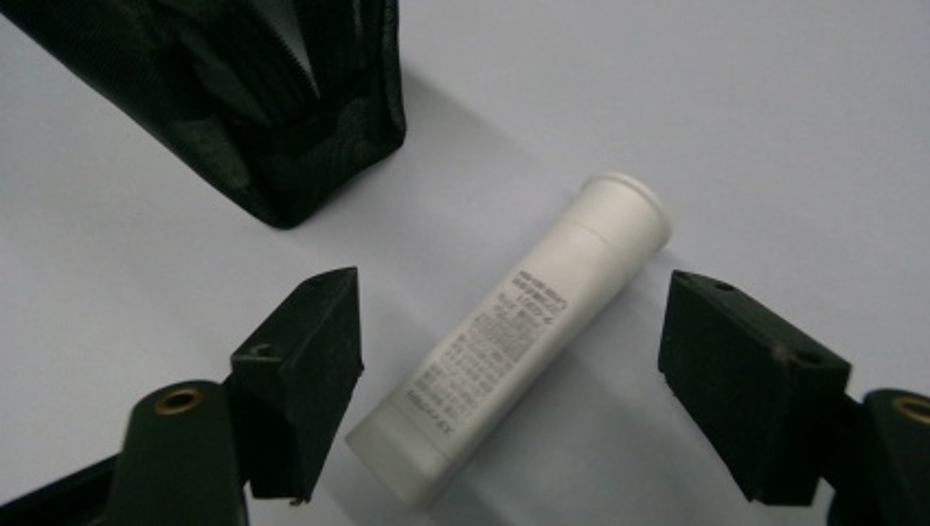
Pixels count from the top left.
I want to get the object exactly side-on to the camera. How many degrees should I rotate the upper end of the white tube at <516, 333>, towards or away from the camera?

Turn it towards the camera by 21°.

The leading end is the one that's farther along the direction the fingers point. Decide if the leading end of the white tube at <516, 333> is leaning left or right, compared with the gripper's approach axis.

Right.

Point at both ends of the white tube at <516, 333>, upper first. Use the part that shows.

<647, 189> and <380, 480>

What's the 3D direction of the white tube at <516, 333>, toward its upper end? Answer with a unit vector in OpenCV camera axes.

[0.68, -0.65, 0.33]

